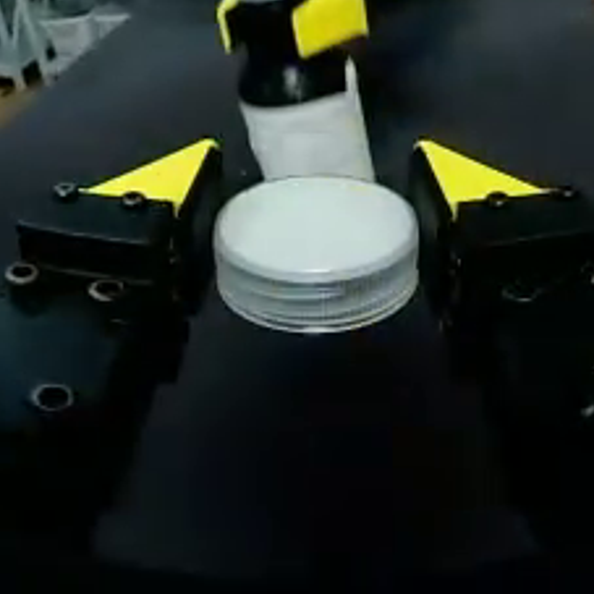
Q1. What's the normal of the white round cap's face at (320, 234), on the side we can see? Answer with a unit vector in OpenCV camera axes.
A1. x=-0.08, y=-0.66, z=-0.74

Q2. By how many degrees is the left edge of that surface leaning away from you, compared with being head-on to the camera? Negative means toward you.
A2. 5

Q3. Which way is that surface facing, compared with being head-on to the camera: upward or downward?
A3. Up.

